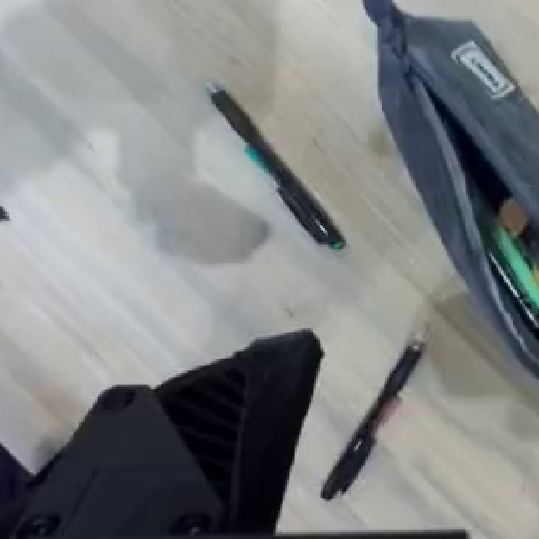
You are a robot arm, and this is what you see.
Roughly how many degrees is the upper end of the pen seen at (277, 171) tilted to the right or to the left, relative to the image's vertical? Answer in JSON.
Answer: {"direction": "left", "degrees": 37}
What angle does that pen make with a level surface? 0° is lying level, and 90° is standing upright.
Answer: 1 degree.
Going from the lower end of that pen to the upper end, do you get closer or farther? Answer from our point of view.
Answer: Farther.
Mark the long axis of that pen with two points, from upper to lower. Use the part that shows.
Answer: (210, 83) and (338, 251)
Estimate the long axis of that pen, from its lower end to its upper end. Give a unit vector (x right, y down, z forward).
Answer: [-0.58, -0.79, 0.20]
